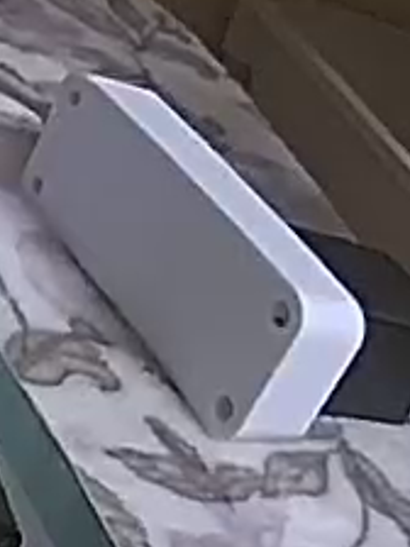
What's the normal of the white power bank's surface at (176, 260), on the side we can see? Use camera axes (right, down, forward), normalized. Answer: [-0.66, -0.10, -0.74]
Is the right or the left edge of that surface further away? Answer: Left.
